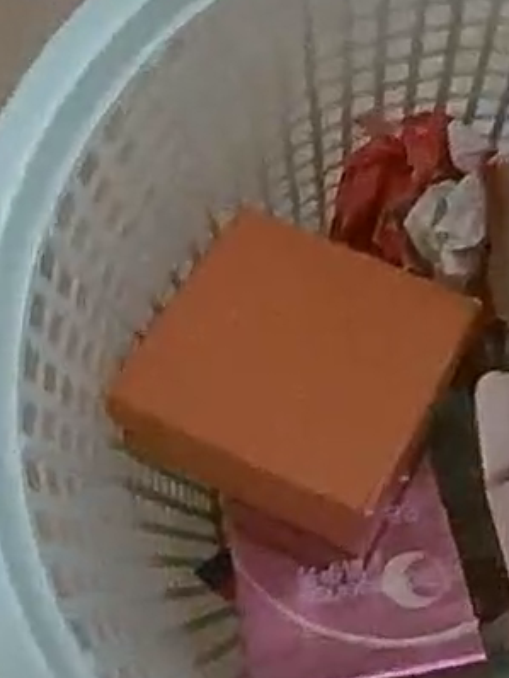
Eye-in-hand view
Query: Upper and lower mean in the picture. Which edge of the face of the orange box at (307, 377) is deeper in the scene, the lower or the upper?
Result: The upper edge.
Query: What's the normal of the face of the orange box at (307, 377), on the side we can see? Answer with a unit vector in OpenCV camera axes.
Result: (-0.01, -0.51, -0.86)
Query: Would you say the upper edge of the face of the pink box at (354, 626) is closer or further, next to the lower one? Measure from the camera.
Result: Further.
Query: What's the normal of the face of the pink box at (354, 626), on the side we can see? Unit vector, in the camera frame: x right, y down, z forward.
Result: (-0.05, -0.49, -0.87)
